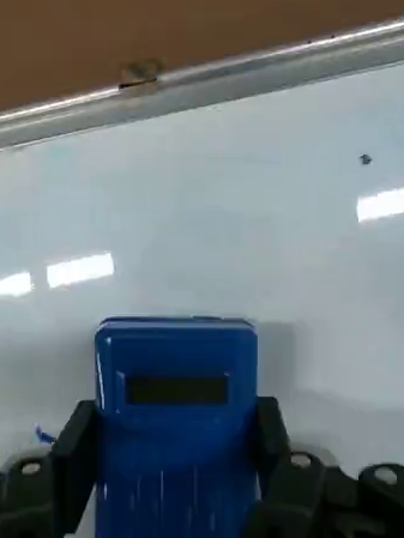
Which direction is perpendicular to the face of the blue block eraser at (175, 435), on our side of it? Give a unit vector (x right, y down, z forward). [0.02, 0.00, -1.00]
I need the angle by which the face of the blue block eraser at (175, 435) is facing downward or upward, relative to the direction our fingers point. 9 degrees up
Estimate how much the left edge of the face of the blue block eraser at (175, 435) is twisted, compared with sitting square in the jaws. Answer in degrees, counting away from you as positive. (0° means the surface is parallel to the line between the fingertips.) -2
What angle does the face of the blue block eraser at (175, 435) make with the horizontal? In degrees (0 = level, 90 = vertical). 12 degrees
